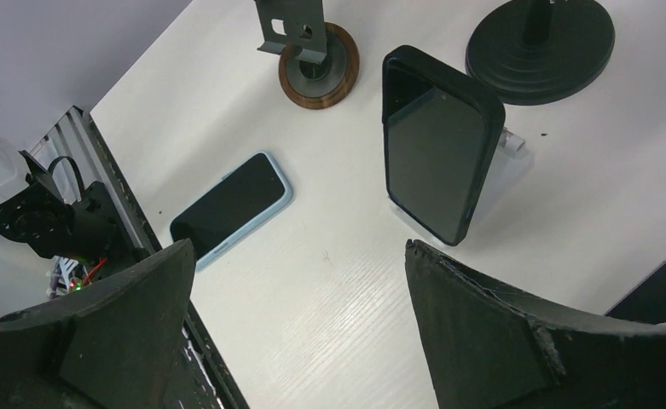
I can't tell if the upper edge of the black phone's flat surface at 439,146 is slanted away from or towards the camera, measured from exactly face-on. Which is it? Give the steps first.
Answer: Normal (right, down, forward): (-0.76, 0.60, -0.25)
Result: towards the camera
